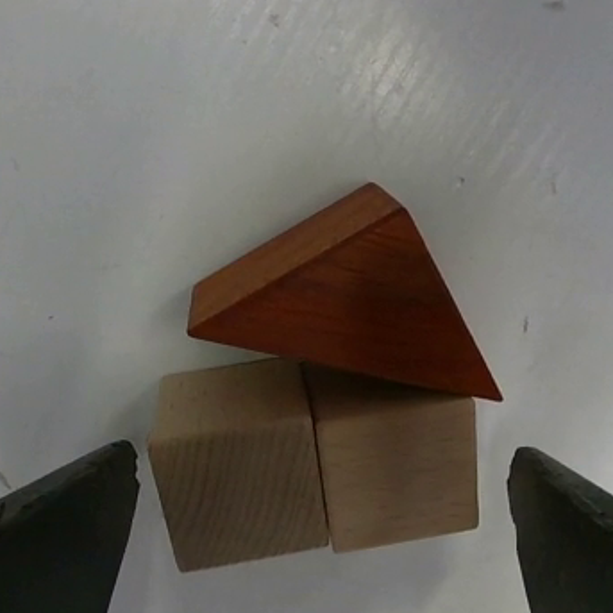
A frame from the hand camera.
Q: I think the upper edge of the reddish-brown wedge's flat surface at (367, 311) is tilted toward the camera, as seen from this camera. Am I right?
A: Yes
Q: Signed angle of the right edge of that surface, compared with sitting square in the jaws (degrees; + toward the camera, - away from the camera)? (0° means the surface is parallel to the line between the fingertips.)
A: -8
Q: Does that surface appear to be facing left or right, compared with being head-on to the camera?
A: Right
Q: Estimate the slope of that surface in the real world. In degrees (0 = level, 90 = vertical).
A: 1 degree
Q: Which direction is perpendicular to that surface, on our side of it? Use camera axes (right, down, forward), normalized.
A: (0.07, 0.31, -0.95)
